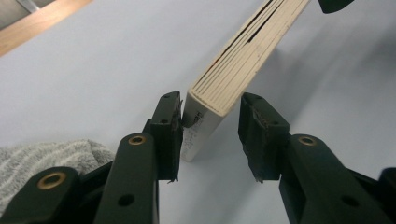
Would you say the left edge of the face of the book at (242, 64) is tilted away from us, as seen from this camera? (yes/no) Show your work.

Normal (right, down, forward): (0.21, -0.31, -0.93)
Result: no

